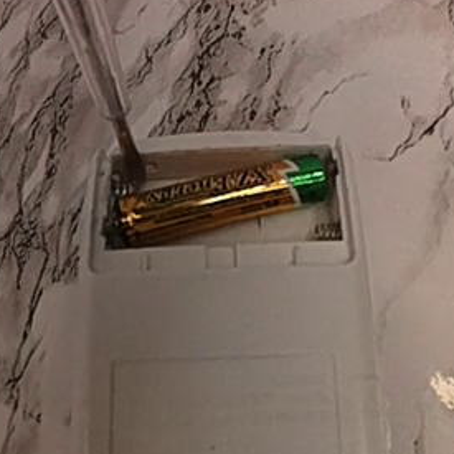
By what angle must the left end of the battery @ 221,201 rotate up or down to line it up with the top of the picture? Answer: turn it 14° up
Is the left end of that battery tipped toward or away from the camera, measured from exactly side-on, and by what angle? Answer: 5° toward
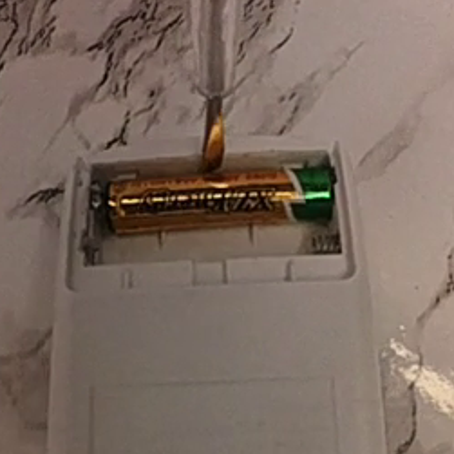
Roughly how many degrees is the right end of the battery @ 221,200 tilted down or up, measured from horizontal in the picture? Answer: 4° up
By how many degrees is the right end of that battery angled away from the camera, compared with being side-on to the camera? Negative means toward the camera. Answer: 0
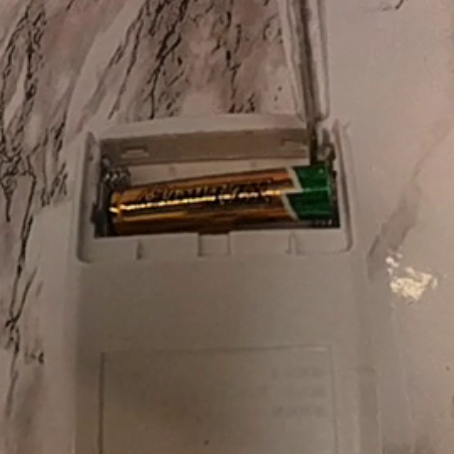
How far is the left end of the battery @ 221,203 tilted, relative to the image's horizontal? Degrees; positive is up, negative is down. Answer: -4
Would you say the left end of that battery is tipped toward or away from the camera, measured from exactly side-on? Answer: away
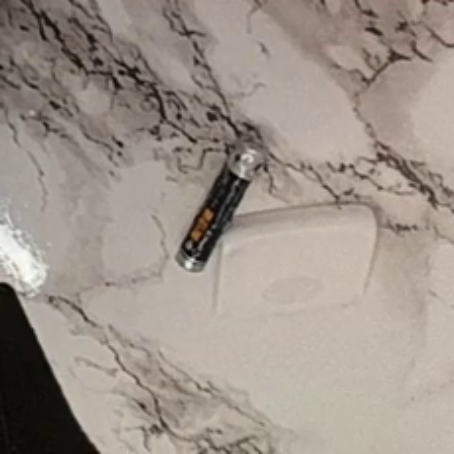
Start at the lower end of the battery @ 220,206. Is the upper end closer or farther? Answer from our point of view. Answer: closer
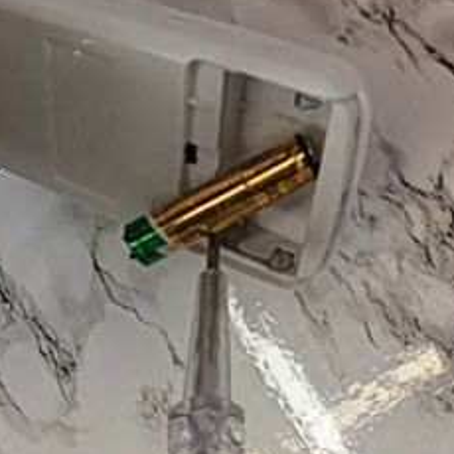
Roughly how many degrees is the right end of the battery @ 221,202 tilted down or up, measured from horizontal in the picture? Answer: 27° up
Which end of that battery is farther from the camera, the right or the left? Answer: left
